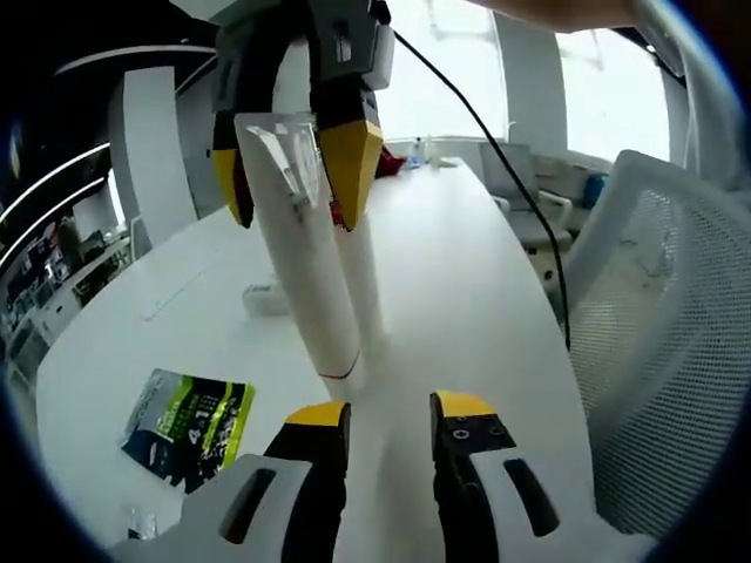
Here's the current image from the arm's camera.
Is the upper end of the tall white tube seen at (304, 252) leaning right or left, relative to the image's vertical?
Left.
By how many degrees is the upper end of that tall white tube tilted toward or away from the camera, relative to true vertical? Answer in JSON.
{"direction": "away", "degrees": 3}
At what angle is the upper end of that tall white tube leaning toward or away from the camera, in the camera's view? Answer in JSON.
{"direction": "toward", "degrees": 30}
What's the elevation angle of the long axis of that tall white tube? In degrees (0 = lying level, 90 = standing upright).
87 degrees.
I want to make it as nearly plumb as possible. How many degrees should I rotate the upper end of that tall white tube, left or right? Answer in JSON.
{"turn": "right", "degrees": 1}
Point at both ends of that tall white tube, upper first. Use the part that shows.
(273, 105) and (352, 397)
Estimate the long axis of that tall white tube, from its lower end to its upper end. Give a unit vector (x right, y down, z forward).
[-0.14, -0.85, -0.50]
